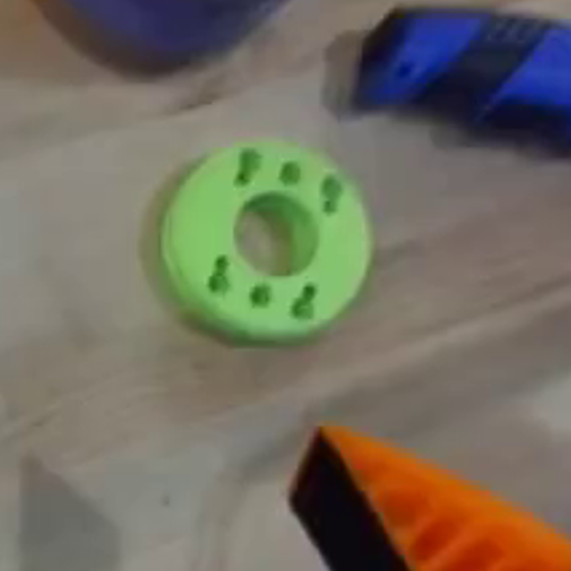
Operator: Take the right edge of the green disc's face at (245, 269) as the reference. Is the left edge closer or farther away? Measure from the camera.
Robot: Closer.
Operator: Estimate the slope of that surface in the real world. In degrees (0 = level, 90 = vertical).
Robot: 10°.
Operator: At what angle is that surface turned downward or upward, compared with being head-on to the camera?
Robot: Upward by 17°.
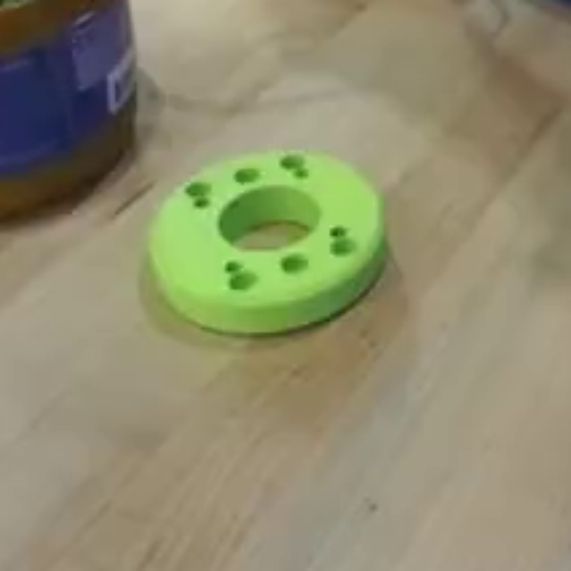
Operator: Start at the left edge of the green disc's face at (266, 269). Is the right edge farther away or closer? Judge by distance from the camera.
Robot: Closer.
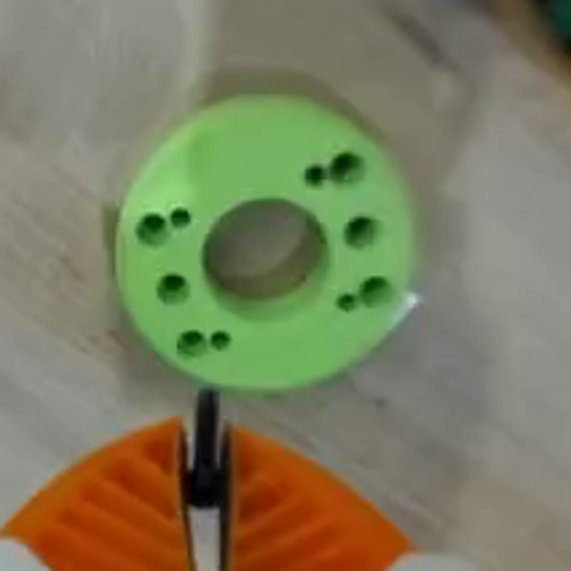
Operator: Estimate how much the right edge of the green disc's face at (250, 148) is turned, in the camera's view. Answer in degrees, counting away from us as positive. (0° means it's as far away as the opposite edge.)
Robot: 3
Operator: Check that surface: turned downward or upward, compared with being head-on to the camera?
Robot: Downward.
